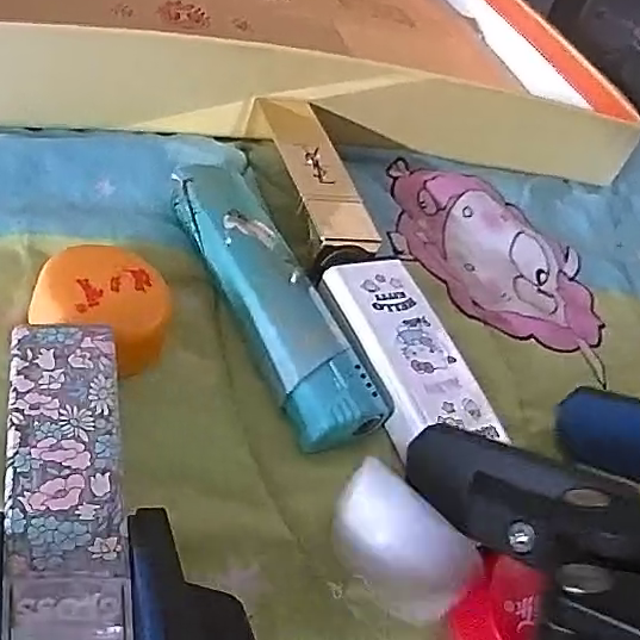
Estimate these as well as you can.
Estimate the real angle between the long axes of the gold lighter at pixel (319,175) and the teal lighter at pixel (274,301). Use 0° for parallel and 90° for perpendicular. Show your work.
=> Ends: lower (359,257); upper (276,94)
Axis, upper to lower (right, down, forward): [0.31, 0.78, -0.54]
Other ends: upper (189,161); lower (354,444)
Other axis, lower to upper: [-0.47, -0.76, 0.45]
Result: 11 degrees
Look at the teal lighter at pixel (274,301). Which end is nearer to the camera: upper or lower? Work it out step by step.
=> Ends: upper (189,161); lower (354,444)
Axis, lower to upper (right, down, forward): [-0.47, -0.76, 0.45]
Result: Lower
